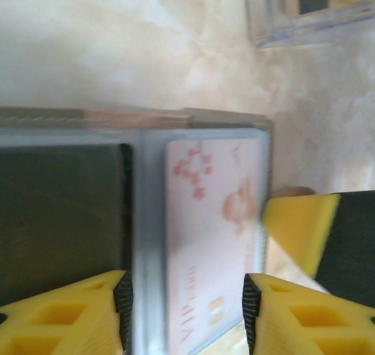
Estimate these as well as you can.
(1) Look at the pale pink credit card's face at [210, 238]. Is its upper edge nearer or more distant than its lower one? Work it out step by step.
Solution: Normal (right, down, forward): x=0.66, y=0.14, z=-0.73
Result: Nearer.
